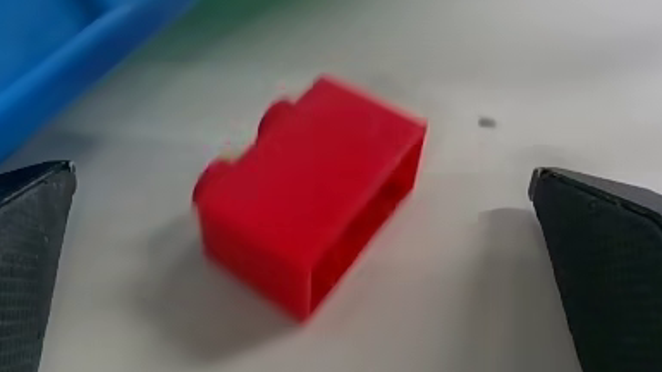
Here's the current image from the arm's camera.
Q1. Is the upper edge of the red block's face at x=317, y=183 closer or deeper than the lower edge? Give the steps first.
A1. Normal (right, down, forward): x=0.07, y=-0.53, z=-0.85
Result: Deeper.

